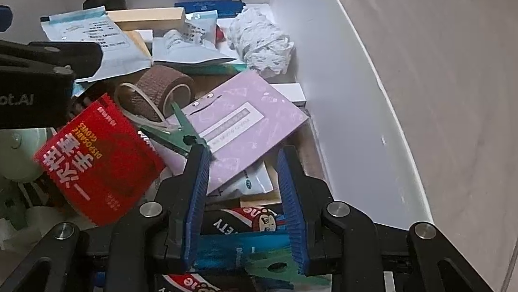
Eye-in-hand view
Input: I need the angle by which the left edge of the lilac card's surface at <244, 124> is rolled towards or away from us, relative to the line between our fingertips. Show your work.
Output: Normal (right, down, forward): [-0.04, -0.51, -0.86]
Line between the fingertips: [1.00, 0.00, 0.05]
Result: 5 deg away
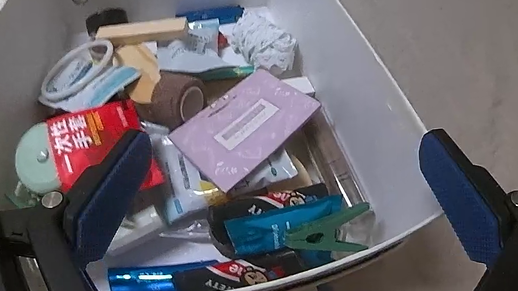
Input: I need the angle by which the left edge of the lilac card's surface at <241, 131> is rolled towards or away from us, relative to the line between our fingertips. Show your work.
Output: Normal (right, down, forward): [-0.13, -0.57, -0.81]
Line between the fingertips: [1.00, 0.02, -0.08]
Result: 4 deg away
